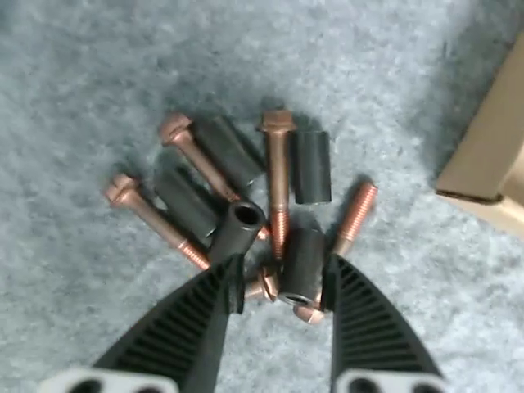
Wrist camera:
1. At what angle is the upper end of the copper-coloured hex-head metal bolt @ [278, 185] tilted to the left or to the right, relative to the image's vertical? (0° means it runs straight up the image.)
1° left
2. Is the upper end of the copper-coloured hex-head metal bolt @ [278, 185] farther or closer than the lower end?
Closer
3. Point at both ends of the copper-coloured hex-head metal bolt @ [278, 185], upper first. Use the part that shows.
[277, 110] and [280, 259]
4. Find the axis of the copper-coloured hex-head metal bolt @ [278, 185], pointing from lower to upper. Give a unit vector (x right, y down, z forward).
x=-0.03, y=-0.98, z=-0.20
